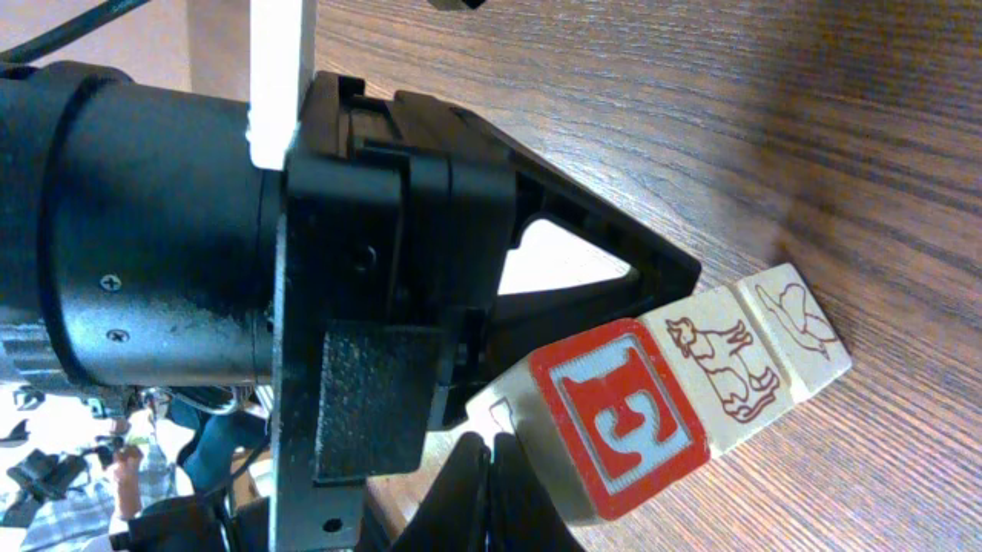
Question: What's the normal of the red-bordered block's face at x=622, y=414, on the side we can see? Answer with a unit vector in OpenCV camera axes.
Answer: (0.36, -0.45, -0.82)

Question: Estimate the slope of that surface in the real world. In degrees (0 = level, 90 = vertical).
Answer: 80 degrees

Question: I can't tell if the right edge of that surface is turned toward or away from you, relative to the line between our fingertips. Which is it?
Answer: Away from me

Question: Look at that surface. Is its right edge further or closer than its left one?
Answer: Further

